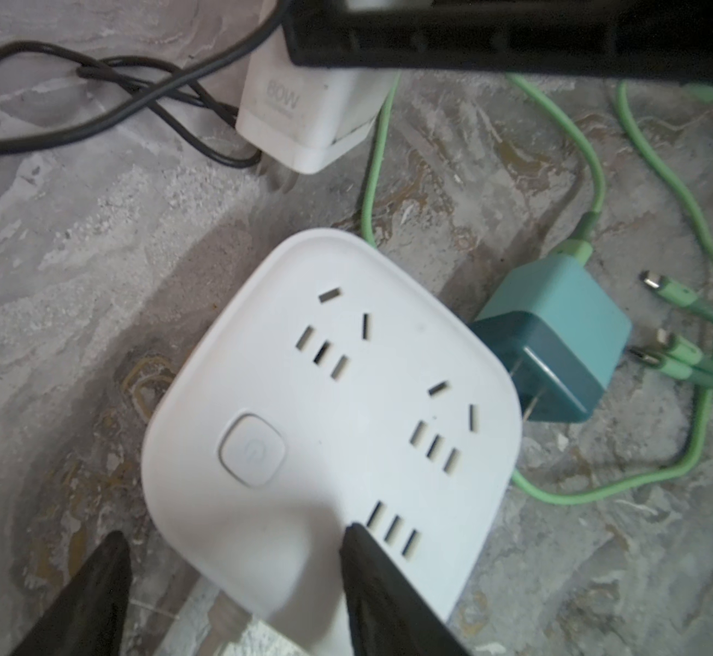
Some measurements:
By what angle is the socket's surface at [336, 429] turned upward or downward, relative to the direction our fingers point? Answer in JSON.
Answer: {"direction": "up", "degrees": 36}
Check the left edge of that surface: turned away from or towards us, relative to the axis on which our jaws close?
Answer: towards
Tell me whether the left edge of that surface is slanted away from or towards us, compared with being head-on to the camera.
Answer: towards
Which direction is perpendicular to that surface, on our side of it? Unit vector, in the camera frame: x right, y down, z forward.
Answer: [0.46, -0.18, -0.87]
